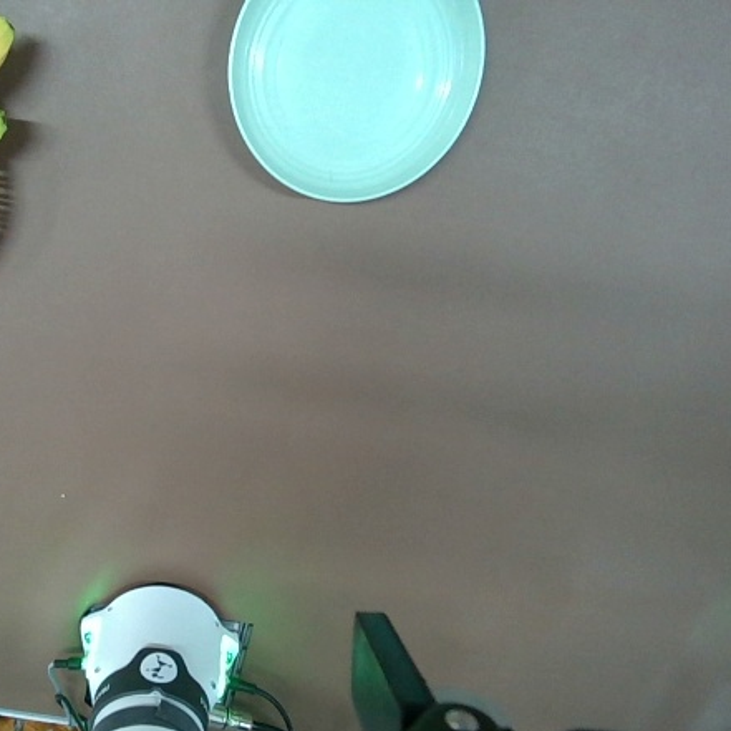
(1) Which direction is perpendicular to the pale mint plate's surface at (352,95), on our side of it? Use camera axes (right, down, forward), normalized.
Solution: [0.18, 0.32, -0.93]
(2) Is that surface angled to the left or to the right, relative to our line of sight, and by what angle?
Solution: 9° right
